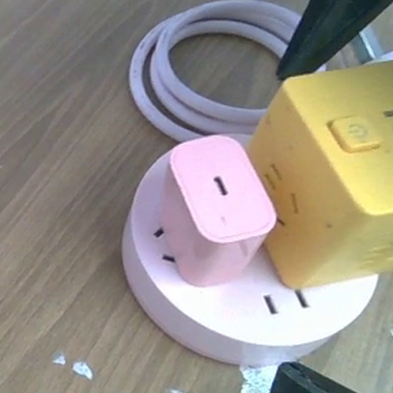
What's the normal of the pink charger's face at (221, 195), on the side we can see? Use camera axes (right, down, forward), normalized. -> [0.19, -0.51, -0.84]
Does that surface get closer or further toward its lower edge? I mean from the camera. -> Closer
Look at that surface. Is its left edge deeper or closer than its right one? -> Closer
